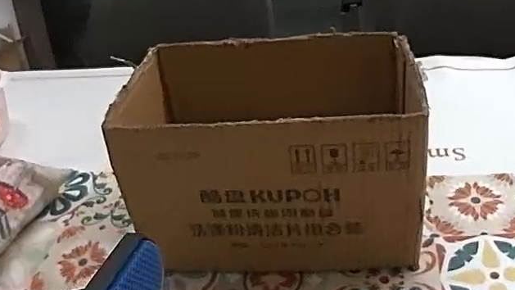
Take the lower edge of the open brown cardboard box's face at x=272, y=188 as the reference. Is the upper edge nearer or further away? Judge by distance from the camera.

nearer

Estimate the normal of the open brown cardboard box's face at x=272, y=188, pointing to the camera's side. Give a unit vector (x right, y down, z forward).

(-0.13, 0.58, -0.81)

